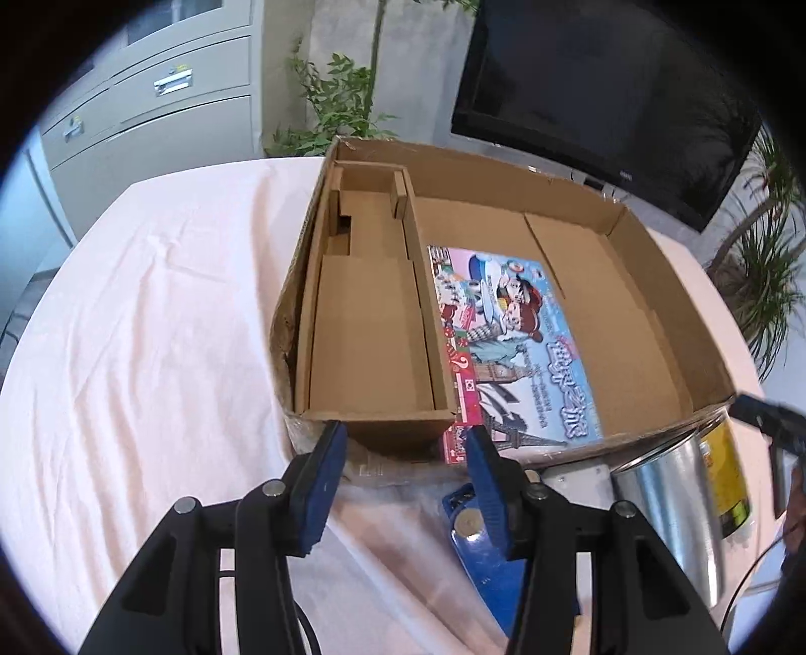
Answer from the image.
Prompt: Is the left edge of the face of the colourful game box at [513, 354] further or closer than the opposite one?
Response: Closer

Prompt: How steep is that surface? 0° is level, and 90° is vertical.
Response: 3 degrees

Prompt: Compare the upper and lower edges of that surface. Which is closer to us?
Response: Lower

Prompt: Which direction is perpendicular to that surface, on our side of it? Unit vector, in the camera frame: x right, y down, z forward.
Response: x=0.18, y=-0.57, z=-0.80

